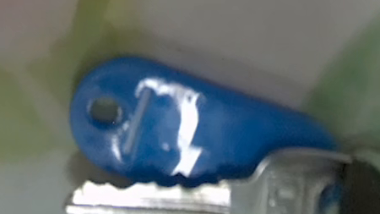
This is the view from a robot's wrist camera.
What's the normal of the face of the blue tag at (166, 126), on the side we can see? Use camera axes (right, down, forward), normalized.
[0.03, 0.52, -0.85]
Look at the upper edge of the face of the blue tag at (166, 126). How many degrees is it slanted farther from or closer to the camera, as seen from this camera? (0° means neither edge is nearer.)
closer to the camera by 33 deg
